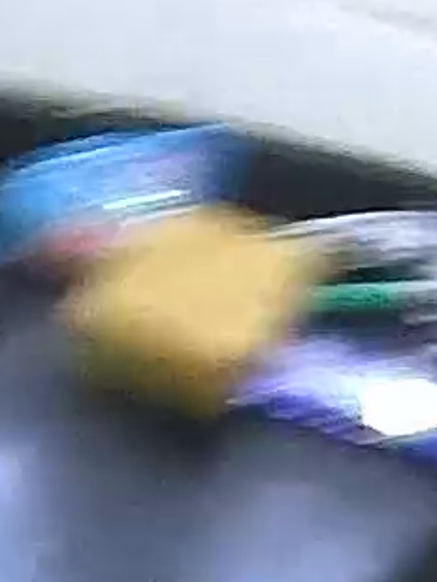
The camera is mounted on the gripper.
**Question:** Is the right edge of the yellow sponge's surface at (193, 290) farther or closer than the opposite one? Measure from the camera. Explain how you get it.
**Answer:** Normal (right, down, forward): [0.23, -0.81, -0.55]
Result: Farther.

